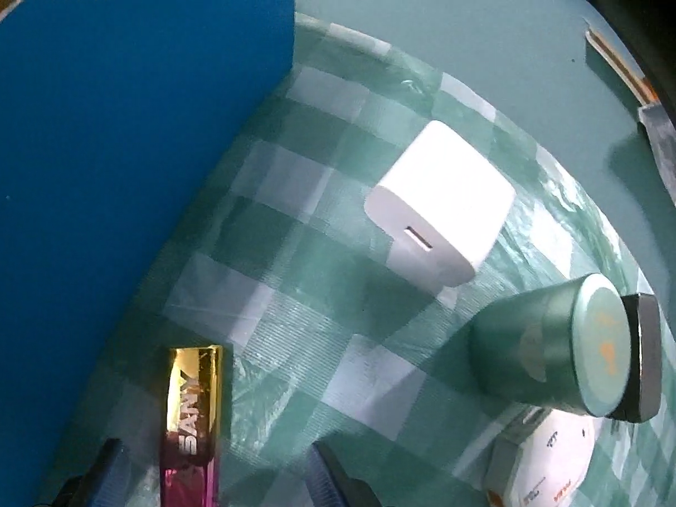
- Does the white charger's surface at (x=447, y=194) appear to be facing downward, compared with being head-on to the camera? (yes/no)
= no
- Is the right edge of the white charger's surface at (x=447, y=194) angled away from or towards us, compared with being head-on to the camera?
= away
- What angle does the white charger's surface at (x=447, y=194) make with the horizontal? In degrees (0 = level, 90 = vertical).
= 1°
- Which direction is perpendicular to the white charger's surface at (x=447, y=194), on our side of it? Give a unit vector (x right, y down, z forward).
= [0.20, -0.31, -0.93]
